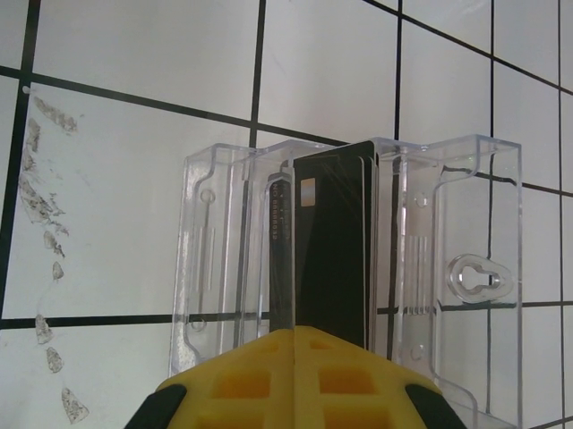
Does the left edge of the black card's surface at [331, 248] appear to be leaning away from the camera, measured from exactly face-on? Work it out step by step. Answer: Normal (right, down, forward): [-0.67, -0.15, -0.73]
Result: Yes.
